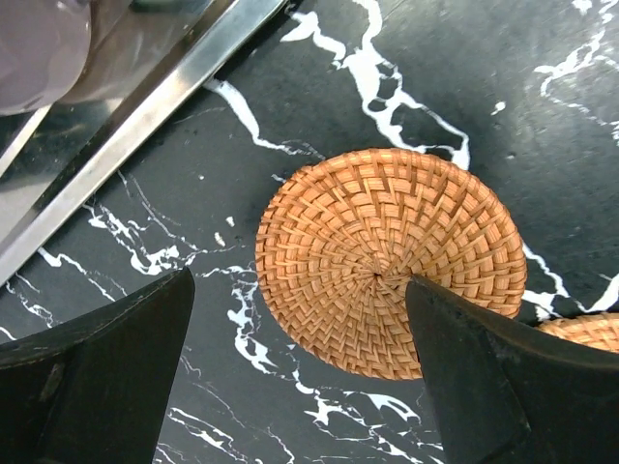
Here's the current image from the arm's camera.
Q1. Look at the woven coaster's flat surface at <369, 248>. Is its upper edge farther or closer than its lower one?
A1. Closer

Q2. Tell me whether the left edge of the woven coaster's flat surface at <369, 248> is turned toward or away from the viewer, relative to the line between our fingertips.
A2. Away

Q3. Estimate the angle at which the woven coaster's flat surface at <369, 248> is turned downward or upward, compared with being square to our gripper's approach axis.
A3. 20° up

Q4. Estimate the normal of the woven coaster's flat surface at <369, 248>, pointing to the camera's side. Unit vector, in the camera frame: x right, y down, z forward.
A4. [-0.24, 0.48, -0.84]

